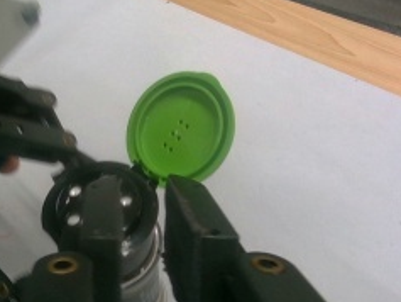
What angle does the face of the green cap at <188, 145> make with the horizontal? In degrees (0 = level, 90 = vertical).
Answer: 38°
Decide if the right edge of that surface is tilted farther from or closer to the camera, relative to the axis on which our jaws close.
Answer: closer to the camera
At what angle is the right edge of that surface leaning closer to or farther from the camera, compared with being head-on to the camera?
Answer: closer to the camera by 18°
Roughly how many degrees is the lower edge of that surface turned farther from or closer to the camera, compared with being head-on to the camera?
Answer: closer to the camera by 7°
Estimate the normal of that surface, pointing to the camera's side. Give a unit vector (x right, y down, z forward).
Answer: x=-0.28, y=-0.11, z=-0.96
